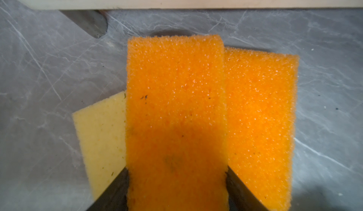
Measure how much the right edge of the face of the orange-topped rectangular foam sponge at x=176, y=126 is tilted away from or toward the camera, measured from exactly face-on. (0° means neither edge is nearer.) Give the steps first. Normal (right, down, forward): [0.00, -0.03, -1.00]
Result: toward the camera by 2°
